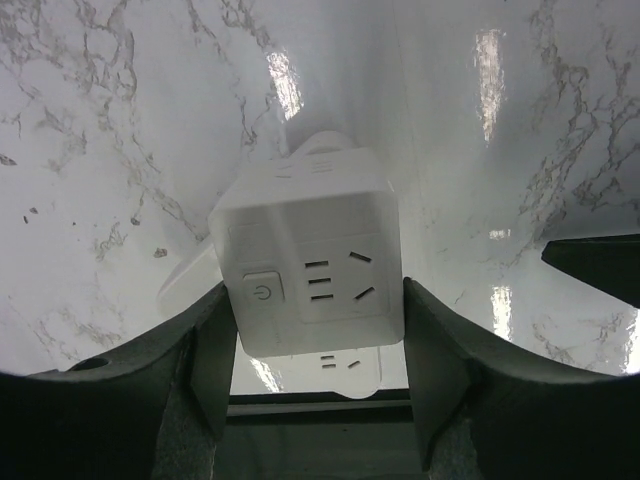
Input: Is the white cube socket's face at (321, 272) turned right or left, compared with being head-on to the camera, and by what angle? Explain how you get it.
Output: Normal (right, down, forward): [0.01, 0.41, -0.91]
Result: 1 degree right
